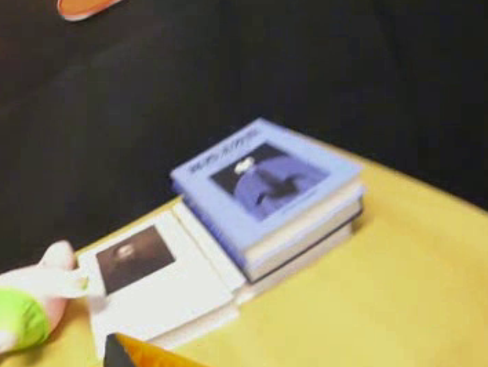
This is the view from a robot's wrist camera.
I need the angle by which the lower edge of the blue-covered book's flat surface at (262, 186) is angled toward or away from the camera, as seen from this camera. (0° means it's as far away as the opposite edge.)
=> 54 degrees toward the camera
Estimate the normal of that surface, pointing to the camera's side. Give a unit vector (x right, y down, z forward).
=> [-0.33, -0.77, -0.54]
